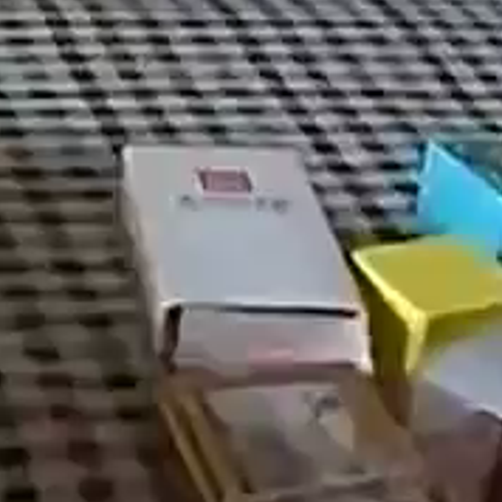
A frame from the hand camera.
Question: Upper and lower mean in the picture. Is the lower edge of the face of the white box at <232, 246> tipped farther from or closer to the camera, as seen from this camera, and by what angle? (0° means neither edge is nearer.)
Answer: closer to the camera by 63 deg

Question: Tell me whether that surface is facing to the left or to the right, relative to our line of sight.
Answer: to the right

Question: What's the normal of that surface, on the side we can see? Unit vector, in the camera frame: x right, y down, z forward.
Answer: [0.12, -0.88, -0.46]

